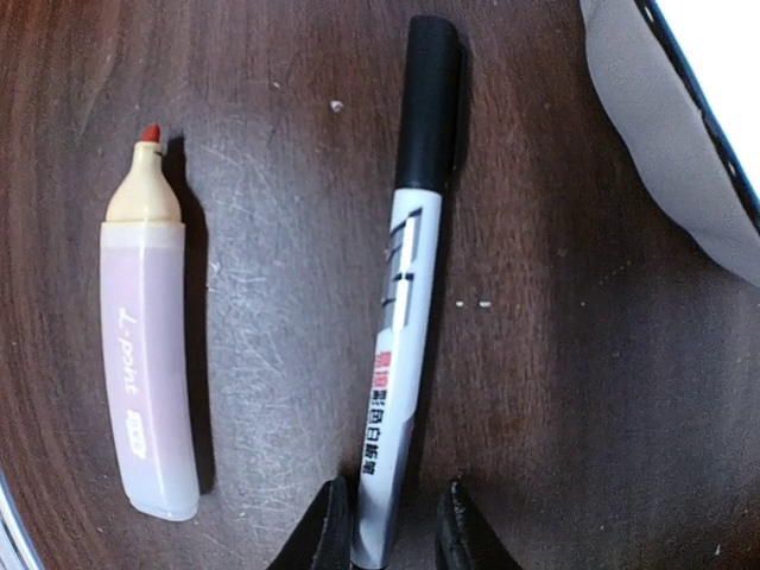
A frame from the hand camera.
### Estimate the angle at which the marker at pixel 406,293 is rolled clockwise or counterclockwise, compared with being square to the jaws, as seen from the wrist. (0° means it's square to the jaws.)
clockwise by 9 degrees

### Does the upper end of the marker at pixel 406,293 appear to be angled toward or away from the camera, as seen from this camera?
toward

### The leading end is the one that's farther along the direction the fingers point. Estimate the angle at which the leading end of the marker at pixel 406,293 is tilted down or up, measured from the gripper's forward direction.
up by 70 degrees

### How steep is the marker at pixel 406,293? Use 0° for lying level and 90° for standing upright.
0 degrees

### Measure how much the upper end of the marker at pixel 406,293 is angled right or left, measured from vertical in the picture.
right by 7 degrees

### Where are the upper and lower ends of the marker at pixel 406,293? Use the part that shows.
438,17 and 367,569

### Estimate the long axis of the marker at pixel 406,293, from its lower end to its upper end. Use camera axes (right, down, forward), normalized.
(0.12, -0.99, -0.07)

